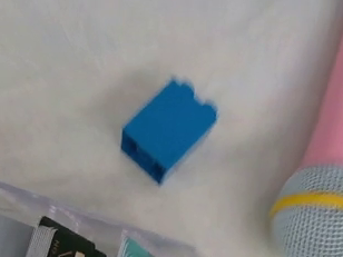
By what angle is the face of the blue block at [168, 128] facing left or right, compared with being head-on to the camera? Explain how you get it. Normal (right, down, forward): (0.15, -0.34, -0.93)
Result: 9° right.
